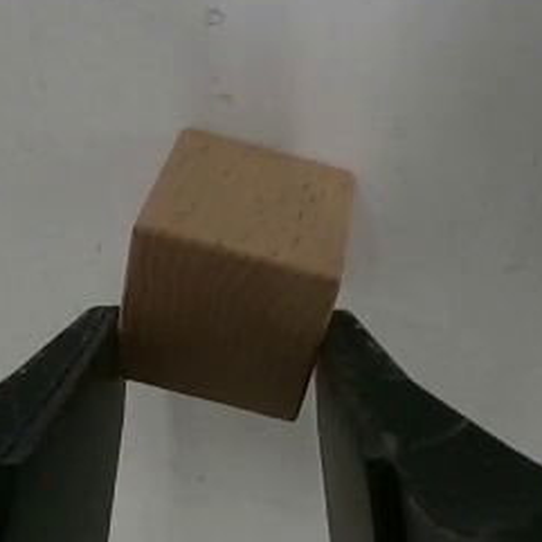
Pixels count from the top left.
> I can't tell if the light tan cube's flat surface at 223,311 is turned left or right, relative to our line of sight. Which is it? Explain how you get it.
Normal (right, down, forward): (-0.15, 0.61, -0.78)
Result: Left
